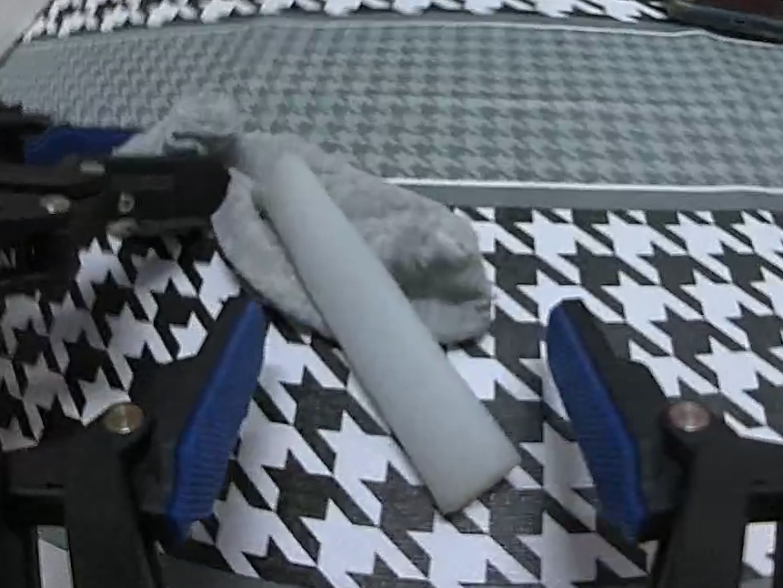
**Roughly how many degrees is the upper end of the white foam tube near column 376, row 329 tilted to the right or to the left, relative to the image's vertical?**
34 deg left

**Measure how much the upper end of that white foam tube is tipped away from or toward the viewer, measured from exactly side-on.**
26 deg away

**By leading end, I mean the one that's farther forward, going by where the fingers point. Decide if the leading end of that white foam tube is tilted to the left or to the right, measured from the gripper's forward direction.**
Left

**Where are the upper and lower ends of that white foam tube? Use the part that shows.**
column 271, row 161 and column 489, row 489

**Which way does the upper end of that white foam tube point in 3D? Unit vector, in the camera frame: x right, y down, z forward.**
(-0.52, -0.75, 0.41)

